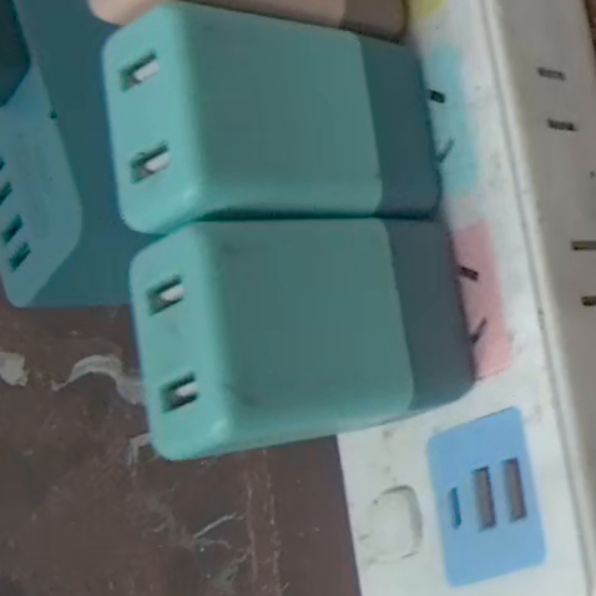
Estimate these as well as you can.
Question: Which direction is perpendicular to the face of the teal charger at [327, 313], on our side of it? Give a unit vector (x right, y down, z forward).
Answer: [0.41, -0.25, -0.88]

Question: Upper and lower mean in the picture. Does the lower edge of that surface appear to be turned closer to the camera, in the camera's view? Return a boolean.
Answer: True

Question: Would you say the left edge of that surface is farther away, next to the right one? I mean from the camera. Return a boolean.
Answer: False

